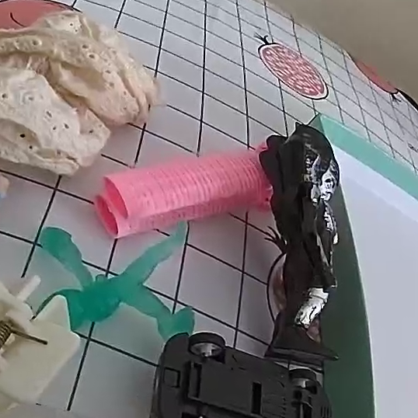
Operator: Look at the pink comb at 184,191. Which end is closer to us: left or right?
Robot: Left
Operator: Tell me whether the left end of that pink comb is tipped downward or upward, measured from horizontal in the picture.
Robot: Down
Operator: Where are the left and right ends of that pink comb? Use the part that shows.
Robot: 97,213 and 271,172
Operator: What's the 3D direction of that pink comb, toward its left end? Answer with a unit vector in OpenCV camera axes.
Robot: x=-0.74, y=0.21, z=-0.64
